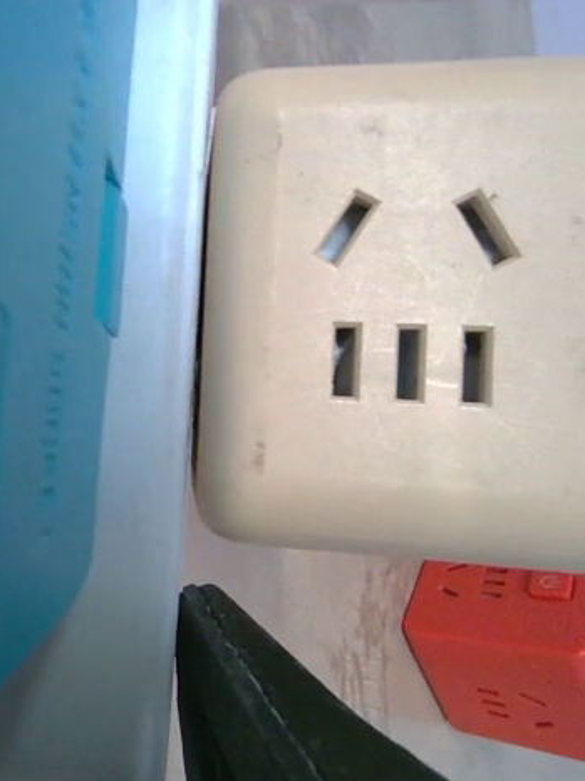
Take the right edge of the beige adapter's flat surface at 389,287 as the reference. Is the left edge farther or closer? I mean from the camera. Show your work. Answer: Normal (right, down, forward): x=0.15, y=-0.08, z=-0.99
Result: closer
